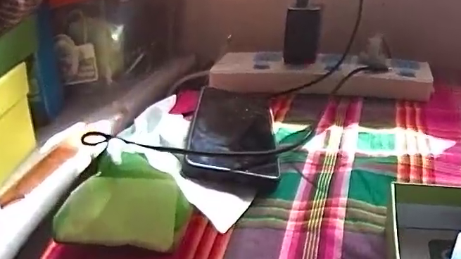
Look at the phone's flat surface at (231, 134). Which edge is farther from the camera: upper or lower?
Upper
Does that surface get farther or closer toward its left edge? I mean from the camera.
Closer
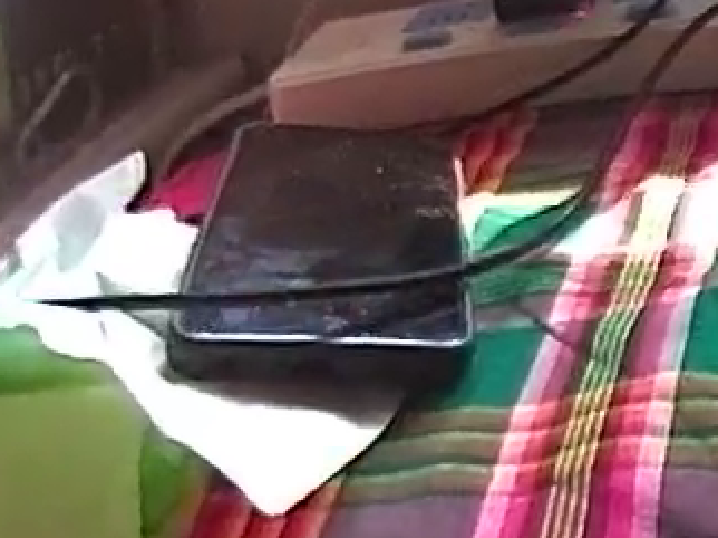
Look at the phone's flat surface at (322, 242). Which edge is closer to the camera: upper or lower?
Lower
